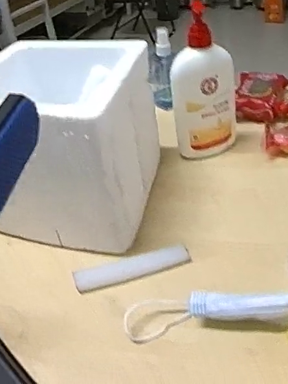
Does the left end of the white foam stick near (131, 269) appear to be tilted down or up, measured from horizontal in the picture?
down
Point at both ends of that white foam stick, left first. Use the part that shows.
(75, 283) and (187, 251)
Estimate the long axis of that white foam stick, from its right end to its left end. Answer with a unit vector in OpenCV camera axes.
x=-0.94, y=0.30, z=-0.14
